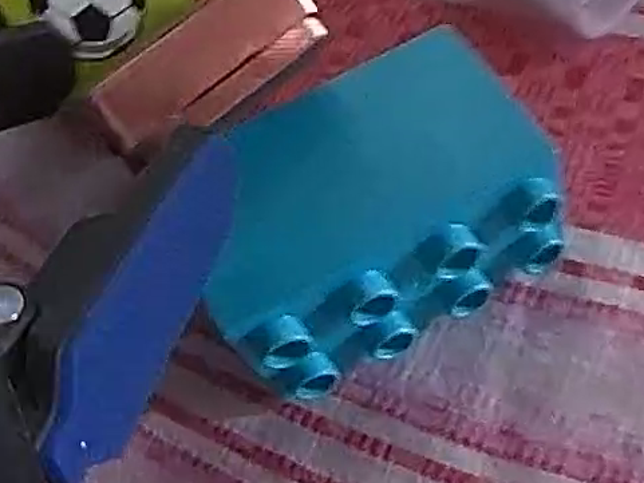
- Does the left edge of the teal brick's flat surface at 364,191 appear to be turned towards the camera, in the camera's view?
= No
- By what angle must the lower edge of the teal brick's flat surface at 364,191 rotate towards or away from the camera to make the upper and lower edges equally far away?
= Turn it away from the camera by 32°
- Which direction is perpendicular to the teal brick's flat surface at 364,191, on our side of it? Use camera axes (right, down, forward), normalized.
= [-0.22, -0.46, -0.86]
